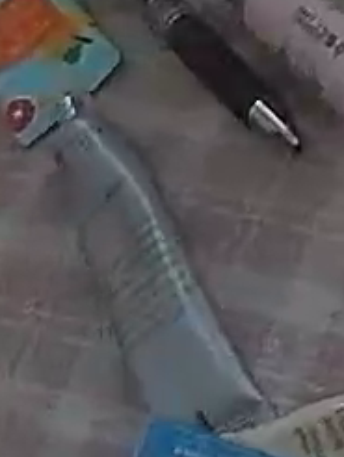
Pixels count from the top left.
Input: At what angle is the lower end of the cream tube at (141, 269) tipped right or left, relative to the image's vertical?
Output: Right by 23°
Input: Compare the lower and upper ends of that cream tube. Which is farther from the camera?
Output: The upper end
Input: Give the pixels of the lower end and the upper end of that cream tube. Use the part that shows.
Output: (217, 441) and (72, 95)
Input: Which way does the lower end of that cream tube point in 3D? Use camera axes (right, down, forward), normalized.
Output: (0.35, 0.77, -0.54)
